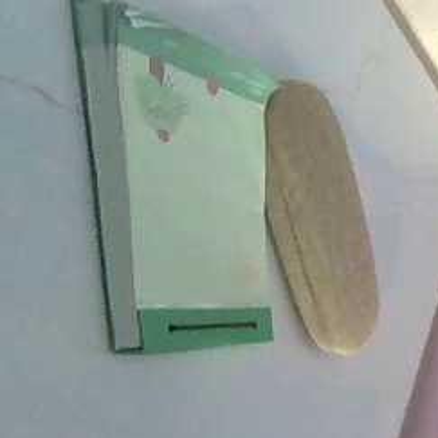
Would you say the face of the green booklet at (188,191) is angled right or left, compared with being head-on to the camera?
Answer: right
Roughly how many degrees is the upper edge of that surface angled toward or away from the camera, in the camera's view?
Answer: away from the camera by 4°
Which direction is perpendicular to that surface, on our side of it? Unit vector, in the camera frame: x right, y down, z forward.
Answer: x=0.77, y=-0.03, z=-0.64
